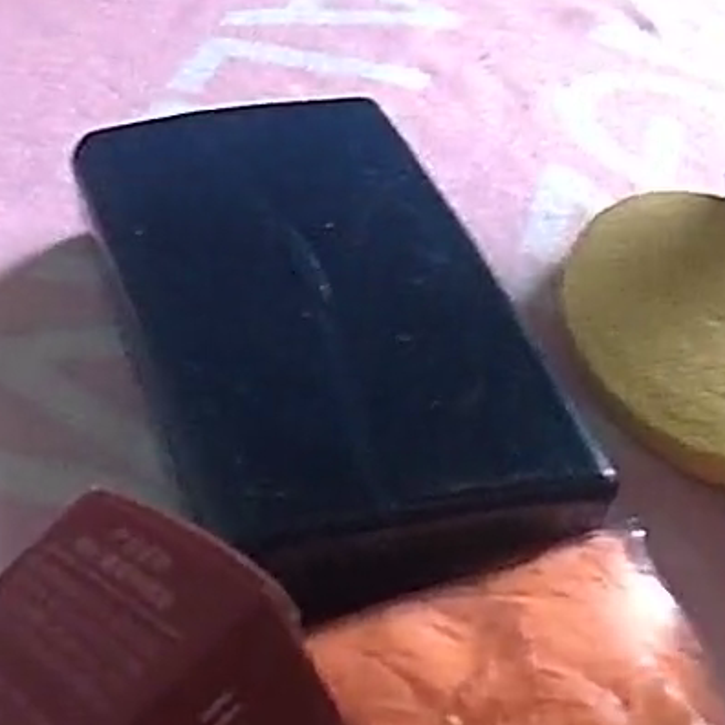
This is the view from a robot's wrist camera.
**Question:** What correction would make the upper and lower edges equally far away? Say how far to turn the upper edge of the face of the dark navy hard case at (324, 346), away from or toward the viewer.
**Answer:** Turn it 45° toward the viewer

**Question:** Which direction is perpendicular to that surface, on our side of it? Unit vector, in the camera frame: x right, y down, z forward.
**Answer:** (0.10, -0.70, -0.71)

